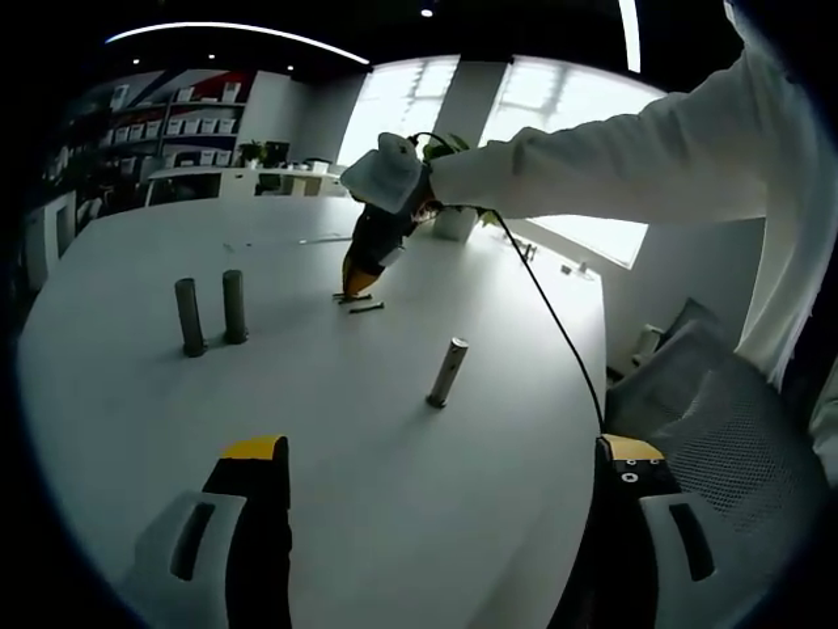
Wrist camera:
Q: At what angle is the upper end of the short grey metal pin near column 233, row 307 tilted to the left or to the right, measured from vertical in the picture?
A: 3° left
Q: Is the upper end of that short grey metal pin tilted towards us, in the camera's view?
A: yes
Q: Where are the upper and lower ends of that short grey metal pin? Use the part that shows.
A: column 233, row 270 and column 236, row 344
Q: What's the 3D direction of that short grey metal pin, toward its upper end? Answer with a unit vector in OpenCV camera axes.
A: x=0.28, y=-0.86, z=-0.43
